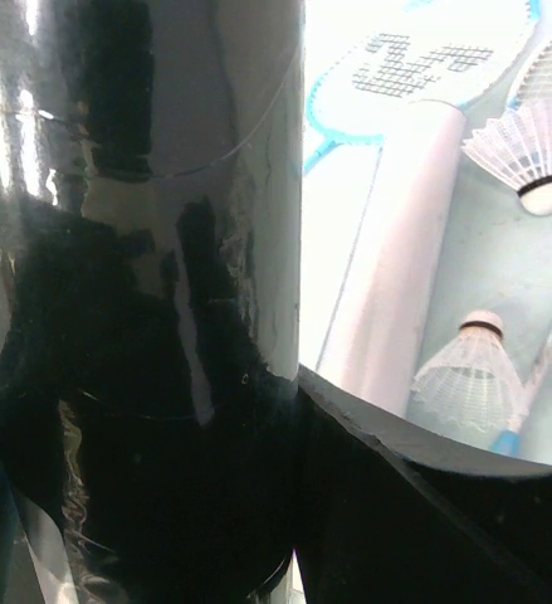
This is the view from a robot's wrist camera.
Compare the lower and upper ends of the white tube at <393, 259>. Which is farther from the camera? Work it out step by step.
Ends: lower <351, 401>; upper <439, 101>
Axis, upper to lower (right, down, forward): (-0.31, 0.87, -0.38)
Result: the upper end

